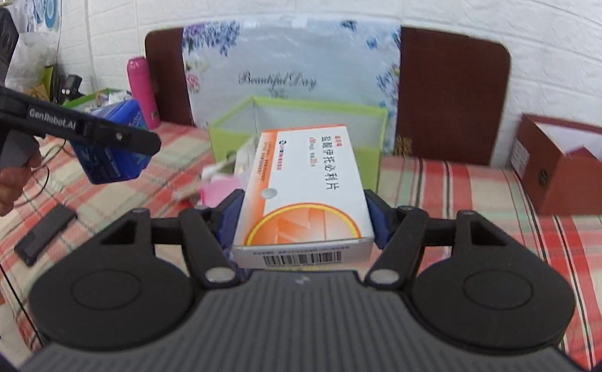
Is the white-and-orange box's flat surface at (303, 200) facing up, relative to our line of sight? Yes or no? yes
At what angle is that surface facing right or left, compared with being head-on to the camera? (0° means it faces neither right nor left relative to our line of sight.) left by 7°
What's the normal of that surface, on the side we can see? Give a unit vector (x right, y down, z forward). x=-0.09, y=-0.70, z=-0.71
